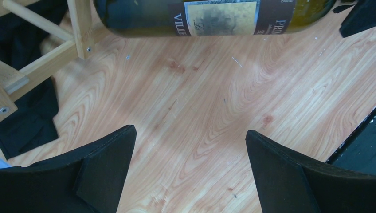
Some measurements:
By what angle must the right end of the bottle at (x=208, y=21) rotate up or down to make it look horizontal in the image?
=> turn it 1 degree down
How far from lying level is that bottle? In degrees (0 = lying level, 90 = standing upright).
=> 3 degrees
